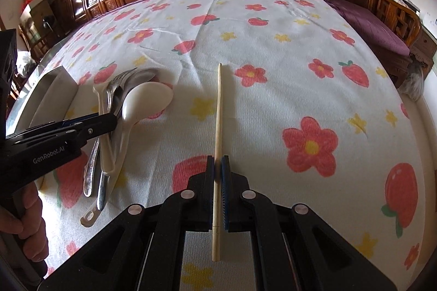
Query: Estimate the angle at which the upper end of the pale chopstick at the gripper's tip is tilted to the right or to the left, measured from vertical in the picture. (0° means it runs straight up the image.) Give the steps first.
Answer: Ends: upper [219, 63]; lower [216, 261]
Result: Right by 1 degree.
